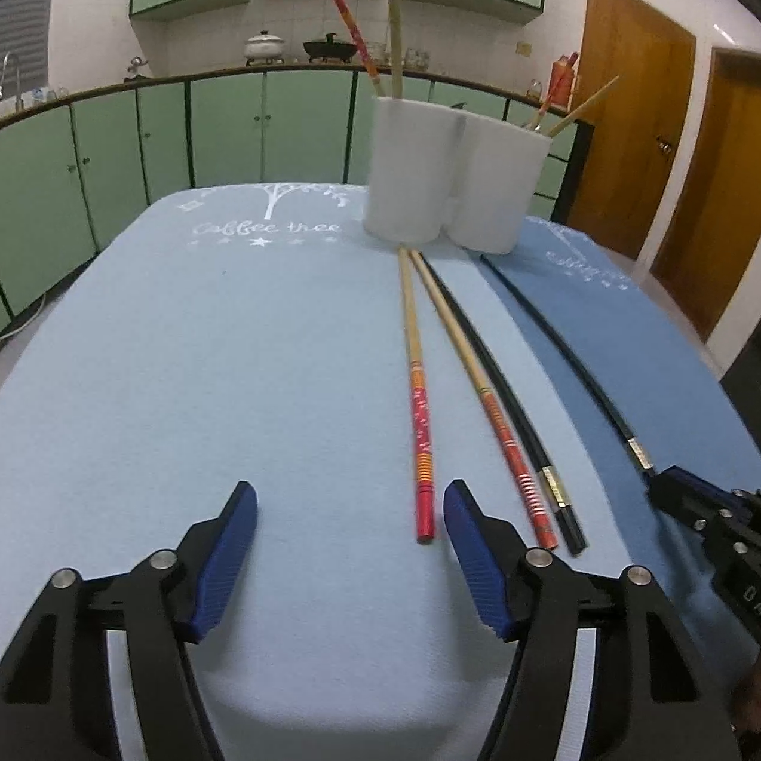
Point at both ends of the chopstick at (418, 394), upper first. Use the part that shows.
(401, 246) and (428, 542)
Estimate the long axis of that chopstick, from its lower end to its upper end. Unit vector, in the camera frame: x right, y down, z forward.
(0.00, -0.70, 0.72)
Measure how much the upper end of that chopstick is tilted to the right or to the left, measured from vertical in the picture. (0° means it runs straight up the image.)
Left by 5°.
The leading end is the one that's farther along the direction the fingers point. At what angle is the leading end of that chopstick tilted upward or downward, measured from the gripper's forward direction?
Up by 31°.
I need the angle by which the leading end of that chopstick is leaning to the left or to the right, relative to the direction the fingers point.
Right by 5°.
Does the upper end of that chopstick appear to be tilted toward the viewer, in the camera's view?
No.
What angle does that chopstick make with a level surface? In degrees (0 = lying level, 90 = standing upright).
1°.
